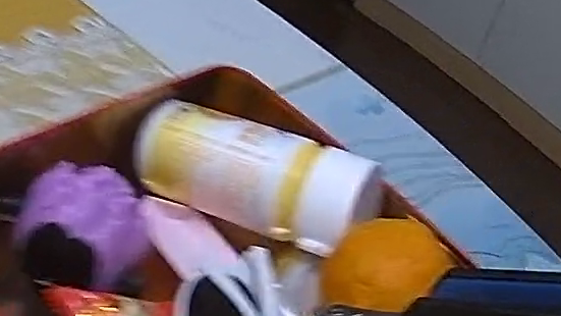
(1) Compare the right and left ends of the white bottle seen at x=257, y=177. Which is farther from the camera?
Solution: the left end
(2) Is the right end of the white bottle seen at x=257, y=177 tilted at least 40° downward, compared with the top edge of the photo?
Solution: no
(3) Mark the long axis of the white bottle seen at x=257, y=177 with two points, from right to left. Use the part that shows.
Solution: x=377, y=220 and x=135, y=135
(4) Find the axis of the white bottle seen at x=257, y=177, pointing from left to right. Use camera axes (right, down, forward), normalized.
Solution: x=0.89, y=0.29, z=-0.36
